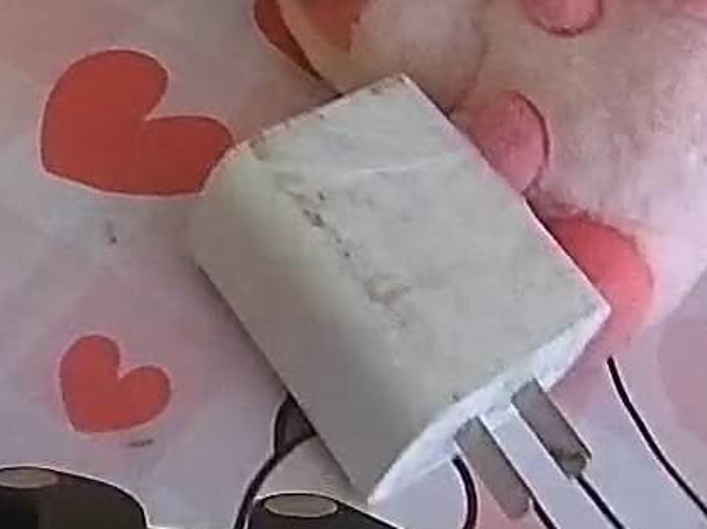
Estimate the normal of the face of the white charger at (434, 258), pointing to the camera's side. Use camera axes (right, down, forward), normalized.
x=0.29, y=-0.56, z=-0.77
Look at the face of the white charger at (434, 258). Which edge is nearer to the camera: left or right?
the left edge
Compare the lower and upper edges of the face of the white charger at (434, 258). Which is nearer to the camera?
the lower edge
